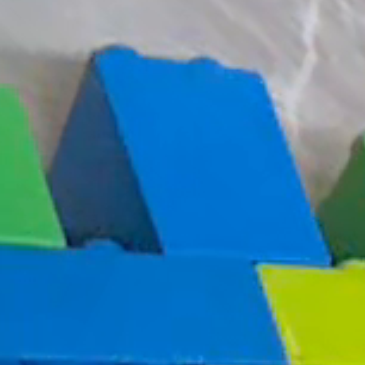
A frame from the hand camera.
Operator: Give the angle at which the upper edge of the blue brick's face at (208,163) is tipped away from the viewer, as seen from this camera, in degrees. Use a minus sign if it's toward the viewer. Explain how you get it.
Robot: Normal (right, down, forward): x=0.34, y=-0.65, z=-0.68
Result: 44
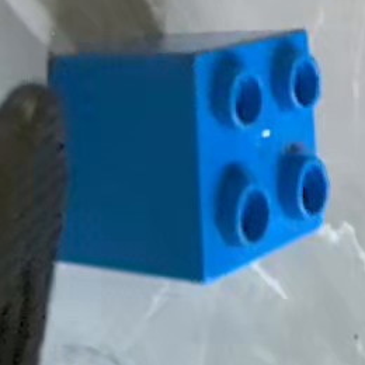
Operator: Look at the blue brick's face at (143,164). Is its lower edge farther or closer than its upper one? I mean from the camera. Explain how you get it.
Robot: Normal (right, down, forward): x=-0.69, y=0.19, z=-0.69
Result: farther
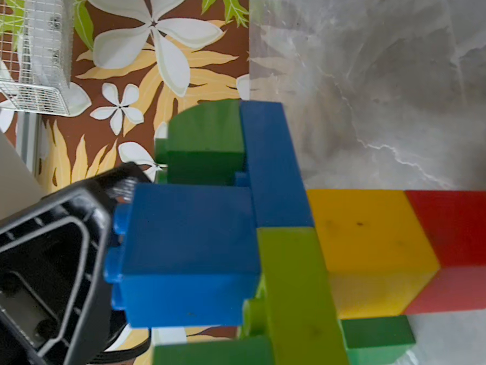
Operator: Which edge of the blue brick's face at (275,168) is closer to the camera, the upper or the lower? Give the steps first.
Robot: Normal (right, down, forward): x=0.07, y=-0.71, z=-0.71
Result: the lower edge
